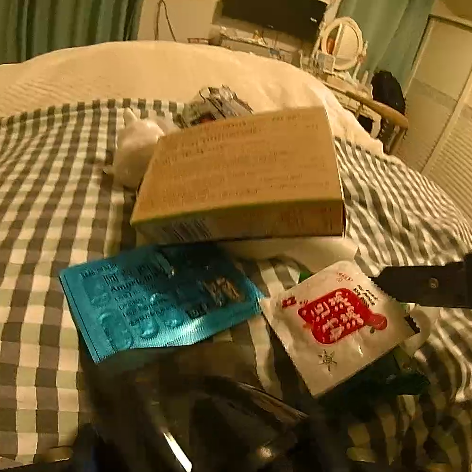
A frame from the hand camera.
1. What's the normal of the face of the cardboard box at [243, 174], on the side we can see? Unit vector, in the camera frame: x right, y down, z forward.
(-0.30, -0.52, -0.80)
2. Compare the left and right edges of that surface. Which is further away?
Left
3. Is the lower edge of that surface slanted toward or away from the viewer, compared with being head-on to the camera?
Toward
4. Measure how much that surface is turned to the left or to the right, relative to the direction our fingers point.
Left by 27 degrees
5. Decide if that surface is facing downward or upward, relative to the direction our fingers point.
Up
